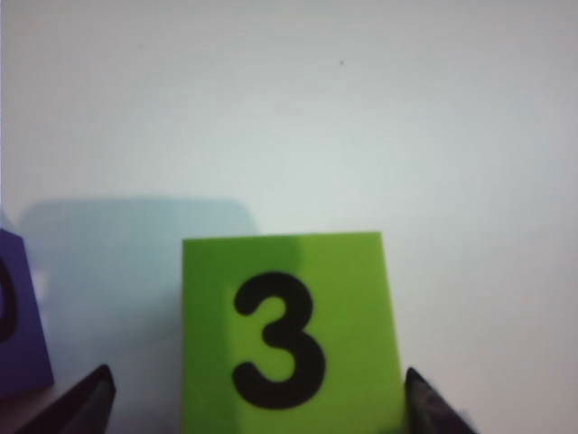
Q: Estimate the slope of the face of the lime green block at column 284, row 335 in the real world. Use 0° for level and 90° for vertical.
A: 0°
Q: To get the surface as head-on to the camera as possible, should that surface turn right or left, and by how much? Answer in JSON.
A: {"turn": "left", "degrees": 4}
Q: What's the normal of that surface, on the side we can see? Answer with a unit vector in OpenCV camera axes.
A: [0.08, -0.30, -0.95]
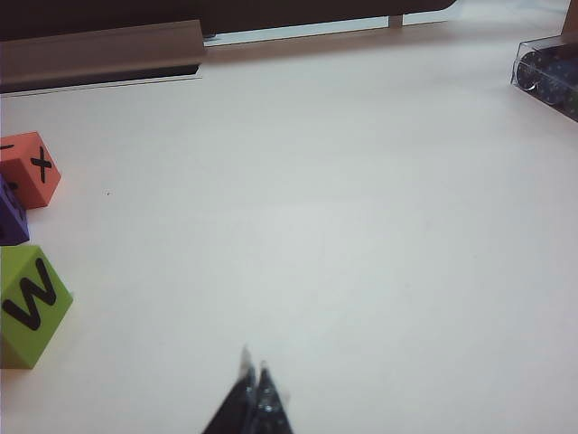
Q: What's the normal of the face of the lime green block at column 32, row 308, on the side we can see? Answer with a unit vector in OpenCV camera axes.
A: [0.99, -0.04, -0.12]
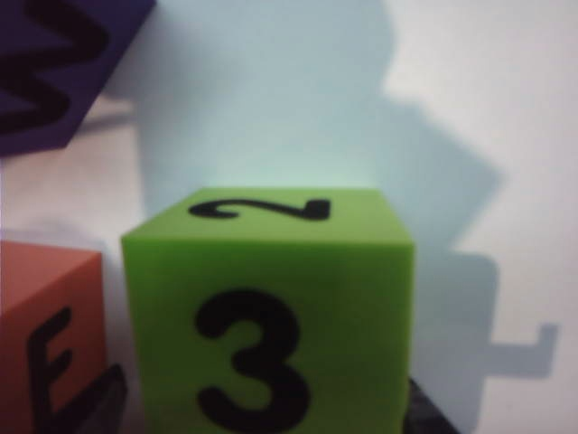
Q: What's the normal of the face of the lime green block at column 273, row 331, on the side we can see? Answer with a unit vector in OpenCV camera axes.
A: [-0.09, 0.24, -0.97]
